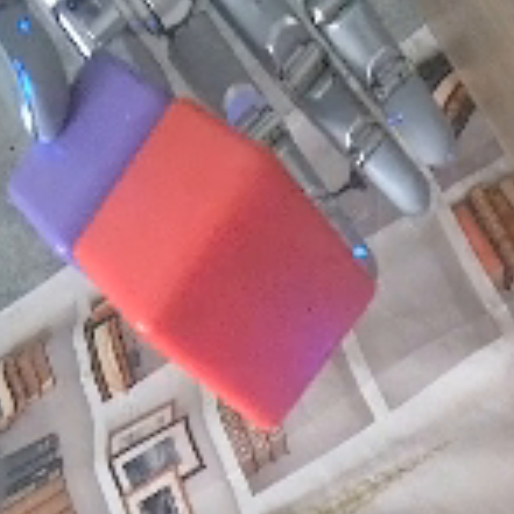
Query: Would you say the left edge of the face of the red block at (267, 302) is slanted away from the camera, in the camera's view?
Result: no
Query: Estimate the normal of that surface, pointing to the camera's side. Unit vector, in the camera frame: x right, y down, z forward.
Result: [0.32, 0.24, -0.92]
